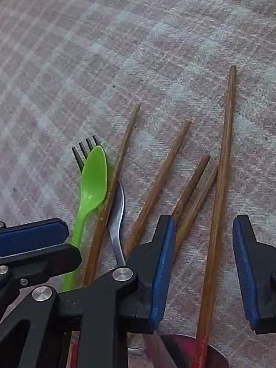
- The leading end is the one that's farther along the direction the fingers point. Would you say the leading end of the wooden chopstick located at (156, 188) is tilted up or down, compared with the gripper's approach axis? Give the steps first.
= Ends: upper (189, 120); lower (125, 256)
Axis, lower to upper (right, down, forward): x=0.43, y=-0.90, z=-0.09
Fingers: x=0.23, y=-0.36, z=0.90
Result: up
